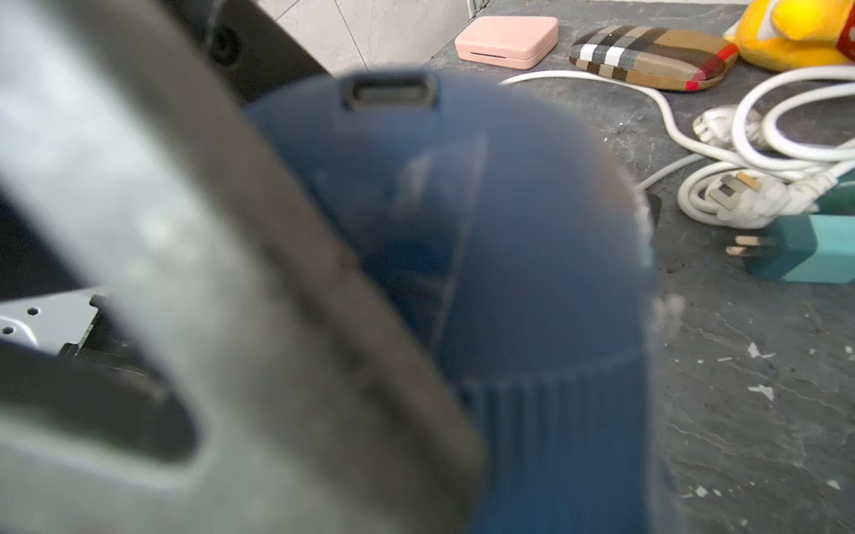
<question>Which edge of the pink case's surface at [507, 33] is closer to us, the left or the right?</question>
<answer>Right</answer>
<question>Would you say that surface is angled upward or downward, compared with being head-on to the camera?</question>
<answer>Up</answer>
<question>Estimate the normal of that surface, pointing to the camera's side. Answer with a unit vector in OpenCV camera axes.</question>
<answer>x=-0.37, y=-0.48, z=-0.79</answer>
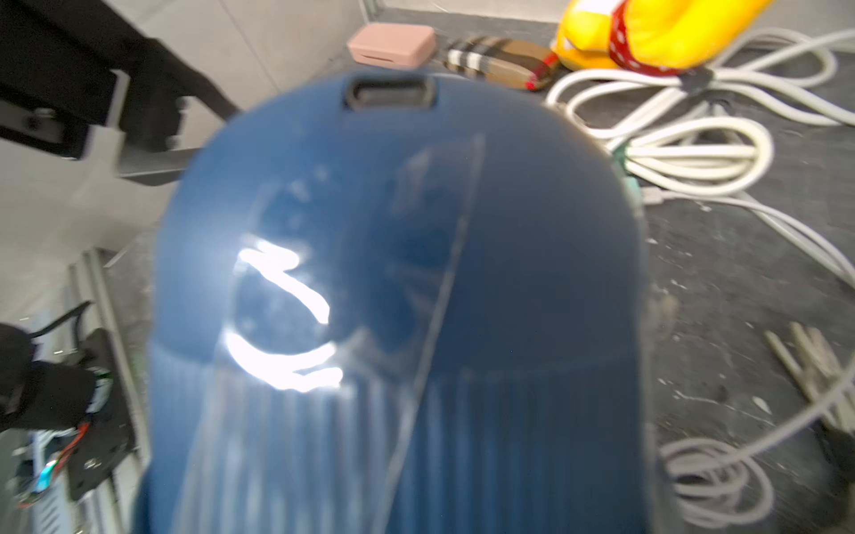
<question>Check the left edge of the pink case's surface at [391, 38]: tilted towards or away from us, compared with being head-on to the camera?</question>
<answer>Away</answer>
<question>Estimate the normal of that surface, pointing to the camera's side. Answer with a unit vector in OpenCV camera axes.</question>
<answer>x=-0.26, y=-0.45, z=-0.85</answer>
